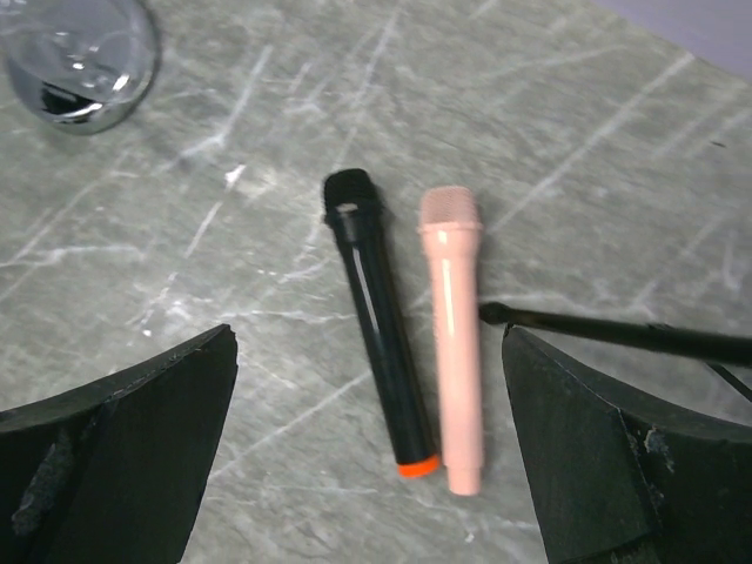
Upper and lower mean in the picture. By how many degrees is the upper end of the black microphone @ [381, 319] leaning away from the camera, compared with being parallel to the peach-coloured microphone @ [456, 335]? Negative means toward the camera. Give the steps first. Ends: upper [342, 170]; lower [422, 475]
Axis, lower to upper (right, down, forward): [-0.25, -0.97, 0.02]
Other ends: upper [449, 186]; lower [463, 495]
Other axis, lower to upper: [-0.05, -1.00, -0.03]
Result: 3
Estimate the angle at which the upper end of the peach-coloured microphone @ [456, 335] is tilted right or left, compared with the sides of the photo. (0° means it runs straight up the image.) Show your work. Ends: upper [449, 186]; lower [463, 495]
Result: Left by 3°
